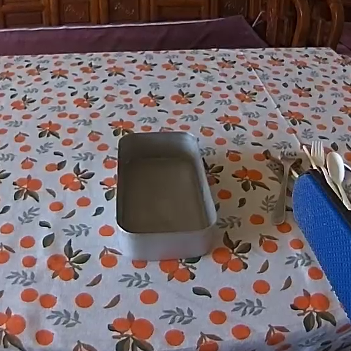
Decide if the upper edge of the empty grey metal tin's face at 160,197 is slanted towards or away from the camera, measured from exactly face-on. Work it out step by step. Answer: Normal (right, down, forward): [0.02, -0.75, -0.66]
Result: away from the camera
